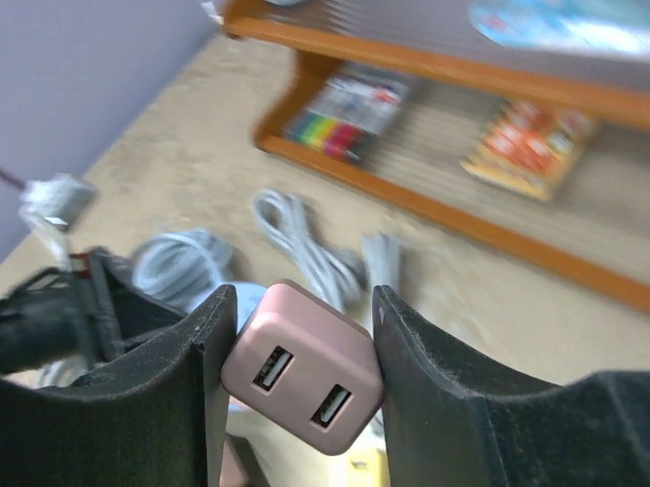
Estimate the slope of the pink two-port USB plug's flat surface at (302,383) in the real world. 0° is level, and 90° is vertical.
39°
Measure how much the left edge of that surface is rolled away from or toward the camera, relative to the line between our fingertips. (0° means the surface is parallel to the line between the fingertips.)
Away by 4°
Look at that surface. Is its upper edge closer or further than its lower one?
Closer
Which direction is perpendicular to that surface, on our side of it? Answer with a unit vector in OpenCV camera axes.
x=-0.04, y=0.09, z=-0.99
